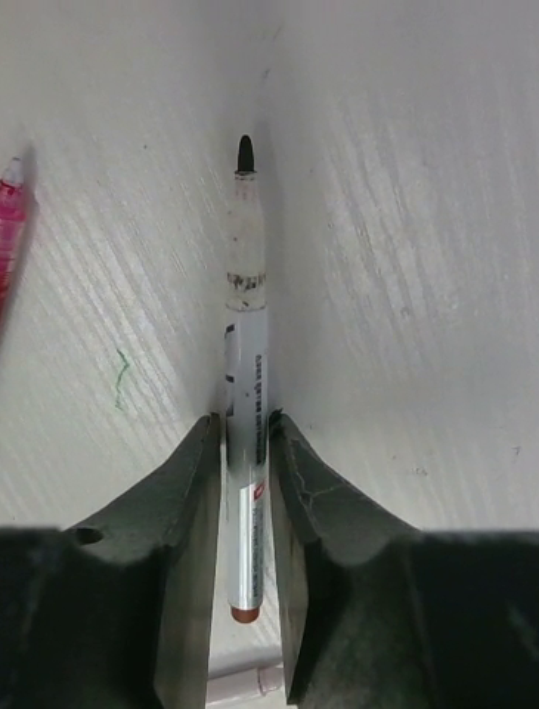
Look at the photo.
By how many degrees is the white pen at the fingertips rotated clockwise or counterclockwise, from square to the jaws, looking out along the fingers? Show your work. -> Ends: upper <248, 136>; lower <243, 622>
Axis, lower to upper (right, down, forward): (0.02, -0.93, -0.38)
Fingers: (-0.02, -0.77, 0.63)
Result: 1 deg clockwise
